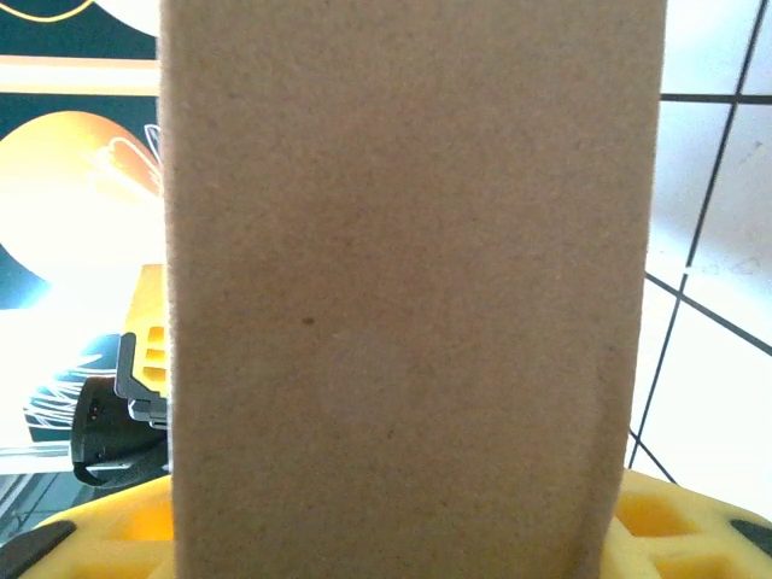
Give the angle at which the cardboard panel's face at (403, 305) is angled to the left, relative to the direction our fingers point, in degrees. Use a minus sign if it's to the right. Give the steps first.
Normal (right, down, forward): [0.08, 0.16, -0.98]
Fingers: [0.00, -0.44, 0.90]
Result: -5
